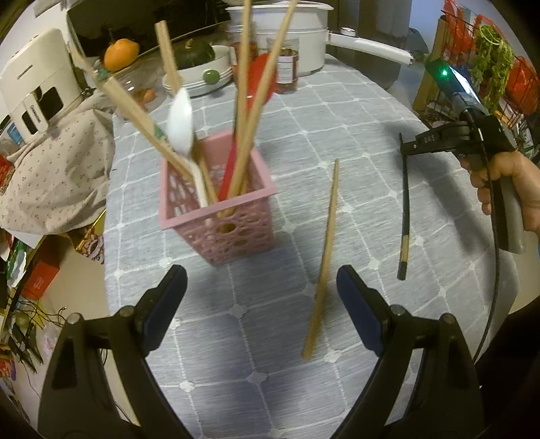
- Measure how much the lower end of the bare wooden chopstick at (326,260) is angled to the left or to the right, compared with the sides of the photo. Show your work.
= Ends: lower (305,359); upper (335,158)
Result: 9 degrees left
